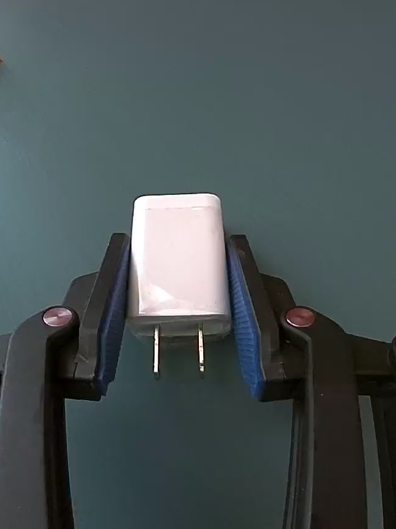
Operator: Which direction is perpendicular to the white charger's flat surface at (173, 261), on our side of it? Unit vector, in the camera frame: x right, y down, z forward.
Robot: [-0.04, -0.45, -0.89]
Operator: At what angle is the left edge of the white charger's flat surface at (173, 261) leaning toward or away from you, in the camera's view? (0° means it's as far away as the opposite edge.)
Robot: 6 degrees away from me
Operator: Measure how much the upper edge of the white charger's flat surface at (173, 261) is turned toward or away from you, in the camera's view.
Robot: 28 degrees away from me
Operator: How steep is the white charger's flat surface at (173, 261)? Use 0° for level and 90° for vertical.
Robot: 5 degrees
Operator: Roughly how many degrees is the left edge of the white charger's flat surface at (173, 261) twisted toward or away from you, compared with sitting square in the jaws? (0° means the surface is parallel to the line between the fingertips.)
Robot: 5 degrees away from me
